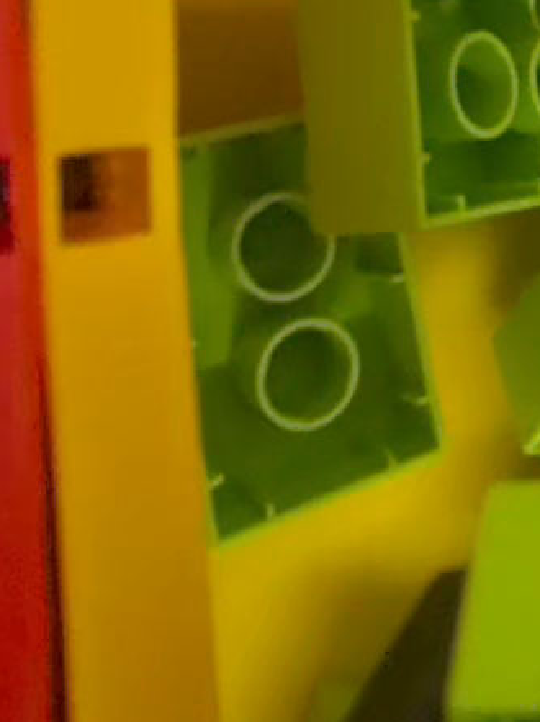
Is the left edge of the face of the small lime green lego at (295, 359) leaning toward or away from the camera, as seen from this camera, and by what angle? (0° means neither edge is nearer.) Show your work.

Normal (right, down, forward): x=0.23, y=0.12, z=-0.97
Result: toward by 14°

